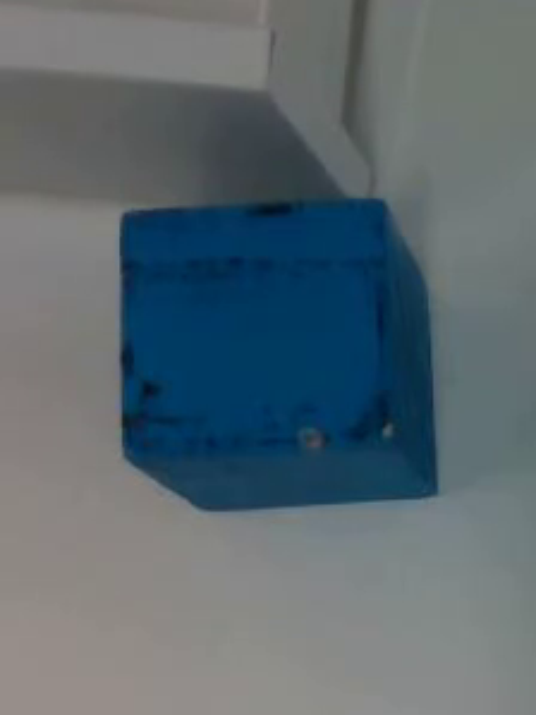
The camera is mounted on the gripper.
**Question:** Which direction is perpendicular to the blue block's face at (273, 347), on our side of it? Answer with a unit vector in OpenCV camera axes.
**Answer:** [-0.27, -0.31, -0.91]

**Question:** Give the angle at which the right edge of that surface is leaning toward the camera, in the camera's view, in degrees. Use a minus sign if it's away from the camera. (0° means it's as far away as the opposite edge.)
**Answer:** 16

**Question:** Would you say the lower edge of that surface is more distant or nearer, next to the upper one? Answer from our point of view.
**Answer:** nearer

